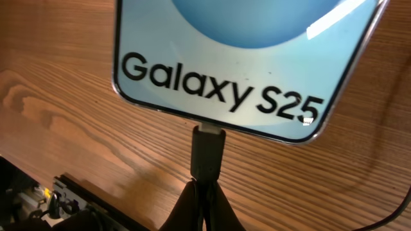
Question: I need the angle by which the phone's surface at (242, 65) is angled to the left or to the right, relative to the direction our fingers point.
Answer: left by 5 deg

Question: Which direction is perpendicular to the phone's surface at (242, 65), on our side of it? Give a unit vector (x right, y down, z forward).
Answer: x=-0.09, y=0.34, z=-0.94

